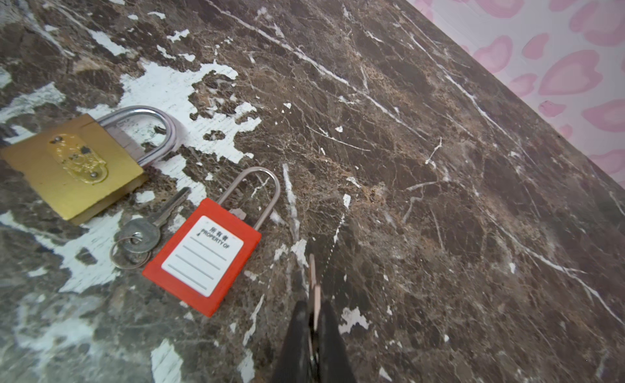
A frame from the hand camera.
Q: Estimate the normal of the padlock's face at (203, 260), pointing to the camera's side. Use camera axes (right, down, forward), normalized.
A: [0.35, -0.40, -0.85]
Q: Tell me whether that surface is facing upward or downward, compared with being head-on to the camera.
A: Upward.
